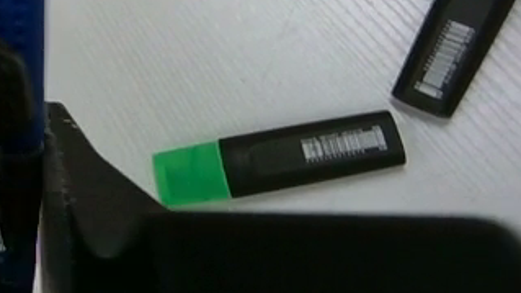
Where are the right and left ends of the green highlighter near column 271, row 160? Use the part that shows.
column 399, row 136 and column 156, row 182
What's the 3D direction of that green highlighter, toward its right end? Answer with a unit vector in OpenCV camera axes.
x=0.97, y=-0.23, z=-0.05
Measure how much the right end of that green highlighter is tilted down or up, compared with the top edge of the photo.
up by 11 deg
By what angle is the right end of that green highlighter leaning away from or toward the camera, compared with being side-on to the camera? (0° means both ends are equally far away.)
toward by 2 deg
